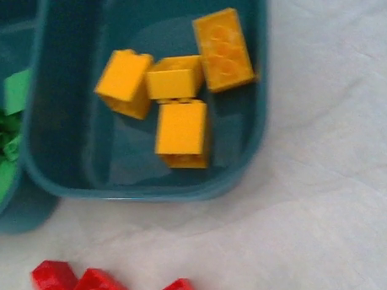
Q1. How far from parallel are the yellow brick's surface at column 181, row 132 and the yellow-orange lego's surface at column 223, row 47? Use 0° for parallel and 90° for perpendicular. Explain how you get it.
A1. Normal (right, down, forward): [-0.22, -0.39, -0.89]
Other normal: [-0.25, -0.36, -0.90]
Result: 2°

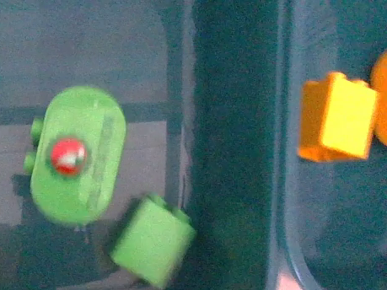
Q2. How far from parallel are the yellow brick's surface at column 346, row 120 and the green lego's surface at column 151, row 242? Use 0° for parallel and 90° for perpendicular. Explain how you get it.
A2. Normal (right, down, forward): [0.42, -0.12, -0.90]
Other normal: [0.39, -0.14, -0.91]
Result: 2°

